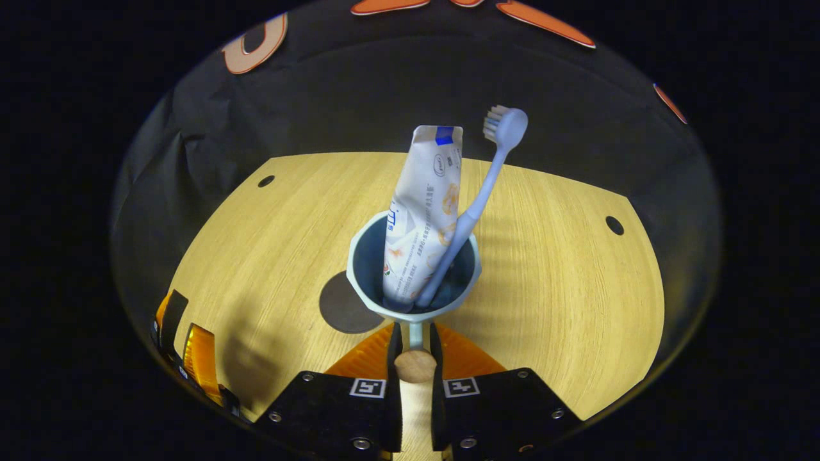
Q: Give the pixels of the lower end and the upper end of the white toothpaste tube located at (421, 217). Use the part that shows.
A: (397, 310) and (444, 123)
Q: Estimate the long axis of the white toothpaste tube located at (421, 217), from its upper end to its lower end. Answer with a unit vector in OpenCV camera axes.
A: x=-0.19, y=0.89, z=0.41
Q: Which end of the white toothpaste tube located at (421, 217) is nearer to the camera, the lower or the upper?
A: The upper end.
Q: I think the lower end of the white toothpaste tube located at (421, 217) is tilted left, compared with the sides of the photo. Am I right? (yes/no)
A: Yes.
